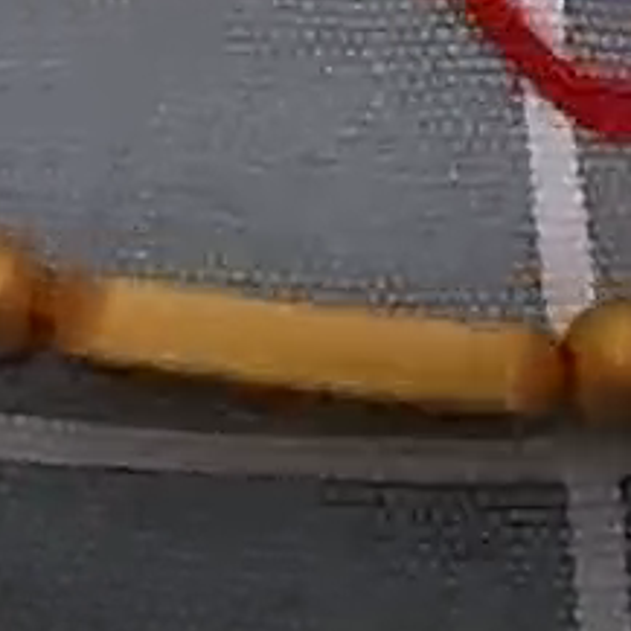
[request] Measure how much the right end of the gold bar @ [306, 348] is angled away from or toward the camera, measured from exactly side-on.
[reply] Away by 3 degrees.
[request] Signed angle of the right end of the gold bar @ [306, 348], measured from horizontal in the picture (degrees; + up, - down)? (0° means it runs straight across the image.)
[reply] -7
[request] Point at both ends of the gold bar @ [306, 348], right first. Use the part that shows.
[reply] [568, 377] and [45, 308]
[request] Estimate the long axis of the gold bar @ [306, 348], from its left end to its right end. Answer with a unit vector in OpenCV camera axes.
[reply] (0.99, 0.14, 0.06)
